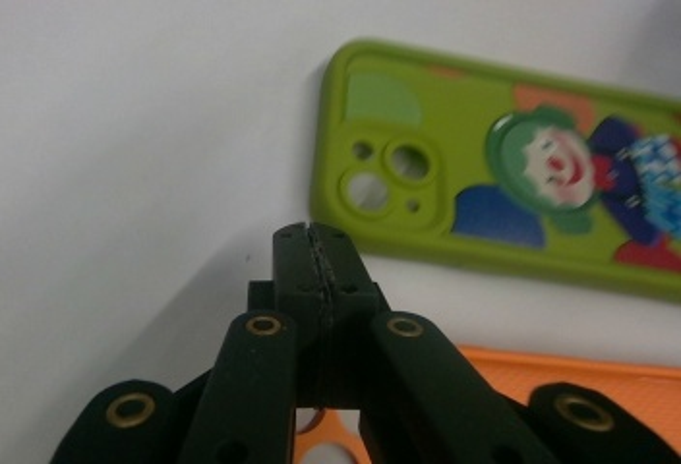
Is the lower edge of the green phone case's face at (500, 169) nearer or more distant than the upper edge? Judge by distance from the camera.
nearer
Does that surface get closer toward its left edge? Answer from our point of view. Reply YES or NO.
YES
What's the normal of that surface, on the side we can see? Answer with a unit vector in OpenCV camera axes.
(0.27, -0.37, -0.89)
